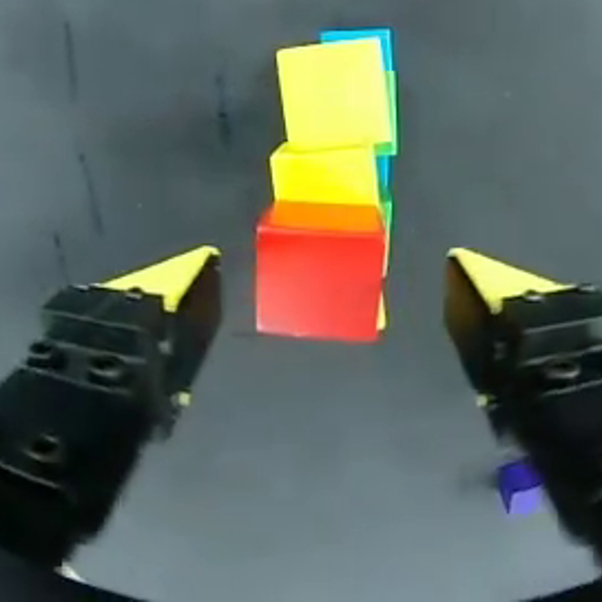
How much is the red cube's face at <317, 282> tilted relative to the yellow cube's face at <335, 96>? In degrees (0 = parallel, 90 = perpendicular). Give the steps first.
Normal (right, down, forward): (-0.10, 0.46, -0.88)
Other normal: (-0.08, 0.45, -0.89)
Result: 1 degree
